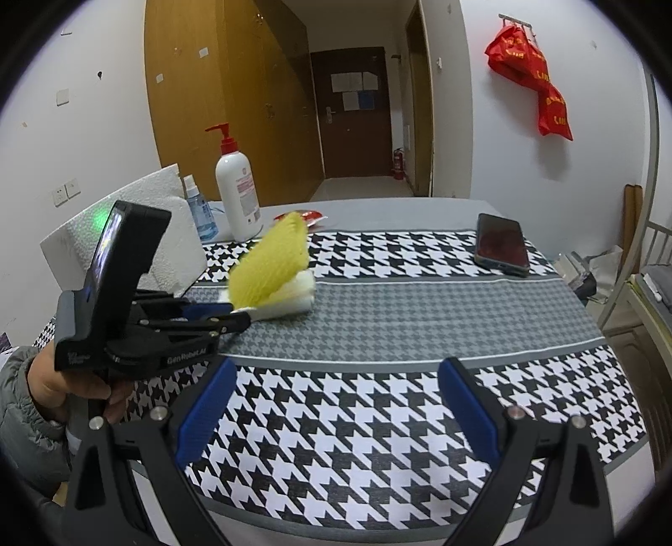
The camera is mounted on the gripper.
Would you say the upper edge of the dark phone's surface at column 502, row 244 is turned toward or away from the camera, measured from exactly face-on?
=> Away
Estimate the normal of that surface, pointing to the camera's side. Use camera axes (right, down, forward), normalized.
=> x=-0.12, y=-0.81, z=-0.57
